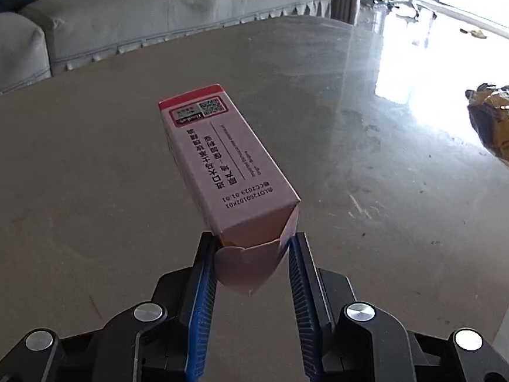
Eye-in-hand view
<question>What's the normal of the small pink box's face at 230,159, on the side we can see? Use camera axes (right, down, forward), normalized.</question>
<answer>x=0.00, y=-0.54, z=-0.84</answer>
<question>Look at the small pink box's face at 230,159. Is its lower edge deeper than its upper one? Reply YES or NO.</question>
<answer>NO</answer>
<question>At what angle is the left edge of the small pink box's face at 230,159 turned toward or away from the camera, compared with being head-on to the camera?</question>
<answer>4 degrees away from the camera.</answer>
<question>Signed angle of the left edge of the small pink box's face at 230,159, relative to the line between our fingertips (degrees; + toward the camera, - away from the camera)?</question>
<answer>-1</answer>
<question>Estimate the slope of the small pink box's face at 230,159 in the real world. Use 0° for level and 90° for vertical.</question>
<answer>16 degrees.</answer>
